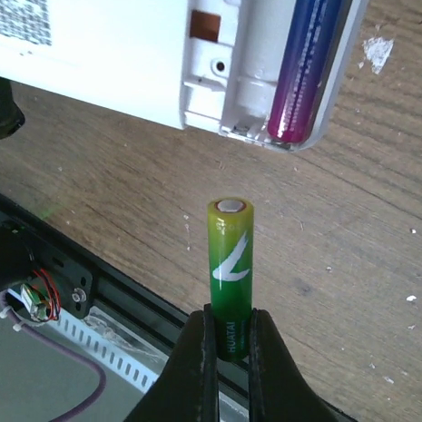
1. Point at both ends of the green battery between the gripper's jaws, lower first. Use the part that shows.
(232, 360) and (231, 197)
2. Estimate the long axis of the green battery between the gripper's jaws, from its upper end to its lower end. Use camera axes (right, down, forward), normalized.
x=0.03, y=0.89, z=0.45
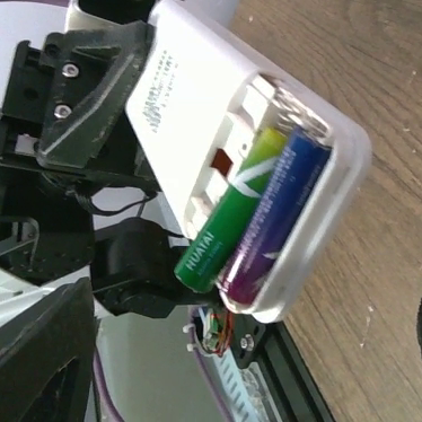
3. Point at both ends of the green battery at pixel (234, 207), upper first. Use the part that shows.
(279, 130) and (188, 287)
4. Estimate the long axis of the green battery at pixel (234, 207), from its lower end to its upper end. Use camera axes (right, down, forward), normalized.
x=0.47, y=-0.83, z=-0.29
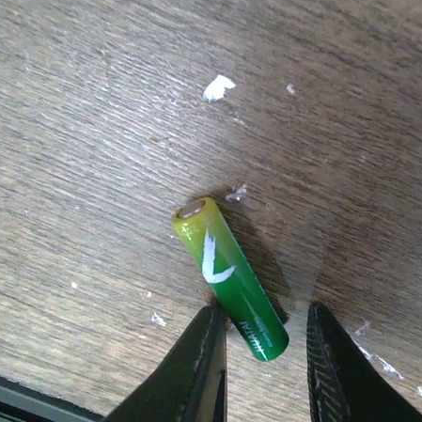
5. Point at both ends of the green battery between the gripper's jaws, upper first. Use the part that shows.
(186, 205) and (278, 356)
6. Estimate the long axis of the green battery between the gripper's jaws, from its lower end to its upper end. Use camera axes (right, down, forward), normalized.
x=-0.47, y=-0.82, z=-0.32
